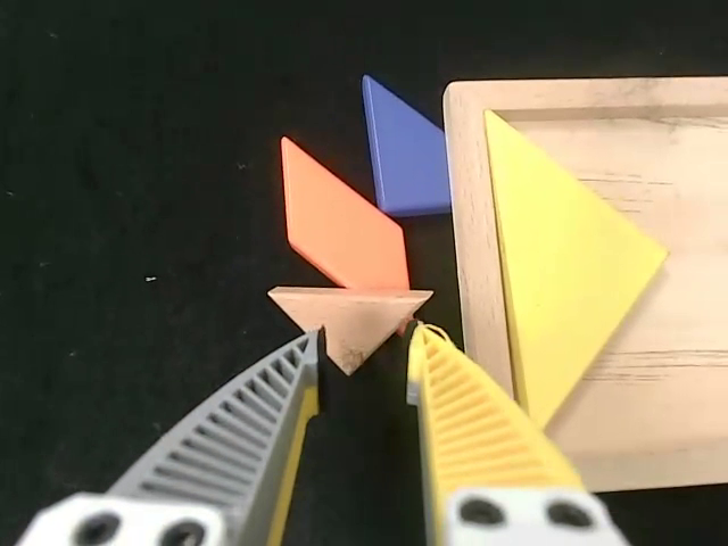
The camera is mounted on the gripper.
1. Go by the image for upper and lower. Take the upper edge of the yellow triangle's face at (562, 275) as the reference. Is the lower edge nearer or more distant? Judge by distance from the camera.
nearer
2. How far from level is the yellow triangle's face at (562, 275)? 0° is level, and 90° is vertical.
2°
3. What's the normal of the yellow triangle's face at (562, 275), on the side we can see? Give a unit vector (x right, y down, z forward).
x=-0.02, y=-0.22, z=-0.98
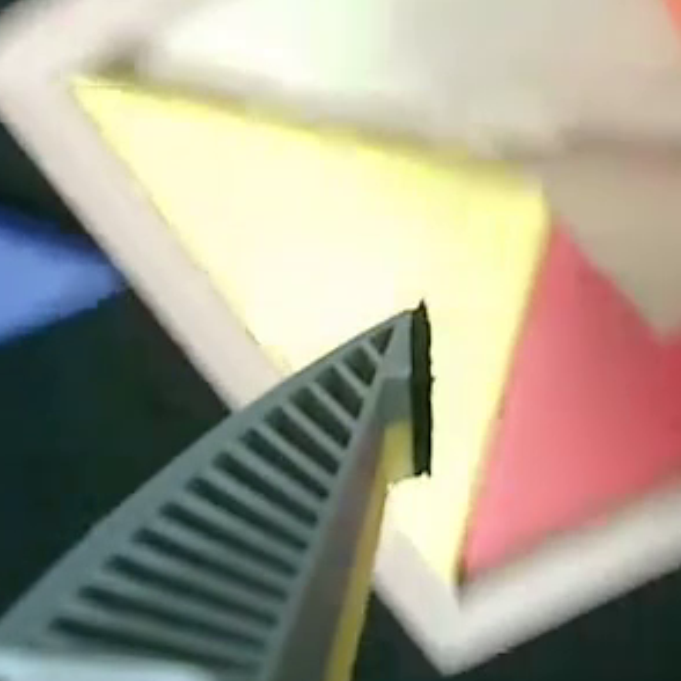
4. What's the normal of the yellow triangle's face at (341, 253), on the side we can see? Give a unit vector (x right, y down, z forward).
x=-0.16, y=0.46, z=-0.88
